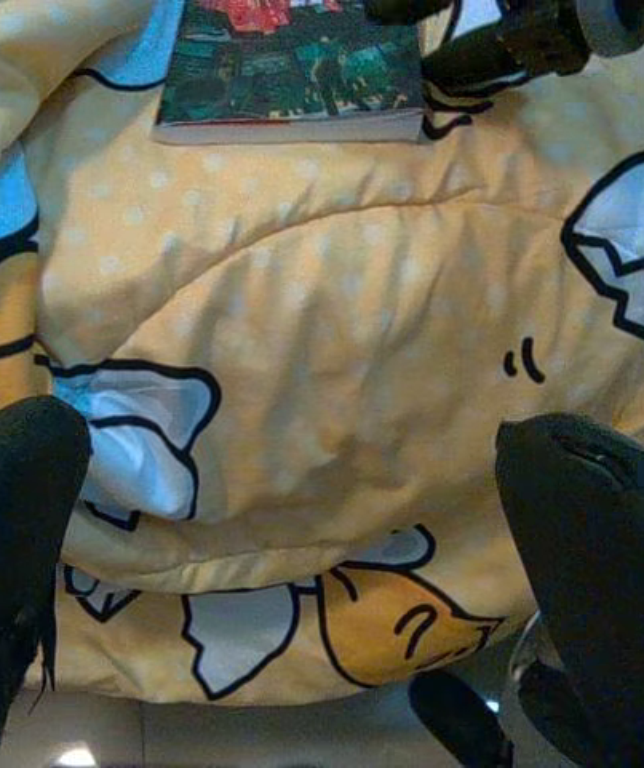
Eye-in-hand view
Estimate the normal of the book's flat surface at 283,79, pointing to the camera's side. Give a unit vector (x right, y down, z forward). [0.05, -0.47, -0.88]
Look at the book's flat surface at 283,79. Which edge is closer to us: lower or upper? Lower
